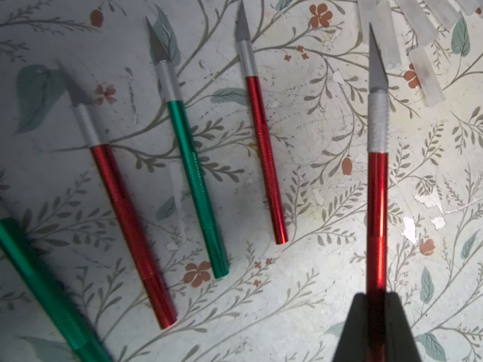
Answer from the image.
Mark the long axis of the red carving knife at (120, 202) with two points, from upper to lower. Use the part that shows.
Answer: (65, 64) and (170, 325)
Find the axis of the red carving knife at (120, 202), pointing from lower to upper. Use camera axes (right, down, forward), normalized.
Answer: (-0.34, -0.94, 0.00)
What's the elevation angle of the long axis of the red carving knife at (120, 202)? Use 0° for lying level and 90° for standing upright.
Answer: 1°.
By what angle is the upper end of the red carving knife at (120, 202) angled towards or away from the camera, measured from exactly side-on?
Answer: 4° away.
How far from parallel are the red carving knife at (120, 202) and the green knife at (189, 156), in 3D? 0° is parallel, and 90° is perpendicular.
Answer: 4°.
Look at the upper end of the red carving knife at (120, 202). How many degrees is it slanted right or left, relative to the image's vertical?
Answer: 22° left.
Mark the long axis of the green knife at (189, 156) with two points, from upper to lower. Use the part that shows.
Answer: (151, 19) and (223, 276)
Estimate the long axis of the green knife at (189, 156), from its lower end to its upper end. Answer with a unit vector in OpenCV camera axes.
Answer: (-0.27, -0.96, 0.01)
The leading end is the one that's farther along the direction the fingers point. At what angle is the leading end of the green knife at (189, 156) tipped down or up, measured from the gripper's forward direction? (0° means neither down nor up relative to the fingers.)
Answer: 66° up.
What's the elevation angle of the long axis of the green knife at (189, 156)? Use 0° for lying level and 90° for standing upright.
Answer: 0°.
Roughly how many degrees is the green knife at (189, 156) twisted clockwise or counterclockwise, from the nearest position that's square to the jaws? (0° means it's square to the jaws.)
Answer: 16° counterclockwise.
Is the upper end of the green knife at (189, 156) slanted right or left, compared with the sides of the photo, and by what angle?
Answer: 16° left.
